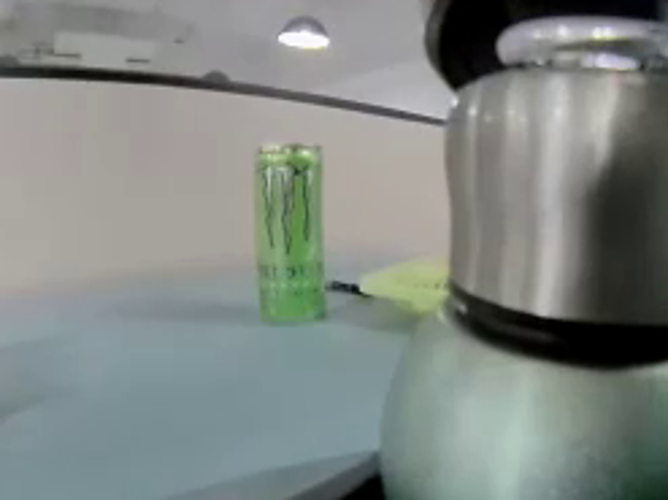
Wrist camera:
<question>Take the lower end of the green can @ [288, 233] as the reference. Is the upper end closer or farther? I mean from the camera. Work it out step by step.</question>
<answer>Ends: upper [287, 144]; lower [295, 321]
Axis, lower to upper (right, down, forward): (-0.04, -0.98, -0.18)
Result: Closer.</answer>
